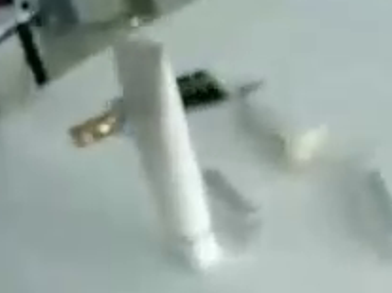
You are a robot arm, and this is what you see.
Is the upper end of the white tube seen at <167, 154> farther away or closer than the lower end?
Closer
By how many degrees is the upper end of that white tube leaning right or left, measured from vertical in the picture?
Left by 16°
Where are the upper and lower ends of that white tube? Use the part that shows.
<136, 38> and <202, 268>
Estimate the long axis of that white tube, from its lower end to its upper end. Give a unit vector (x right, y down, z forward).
x=-0.20, y=-0.83, z=-0.52
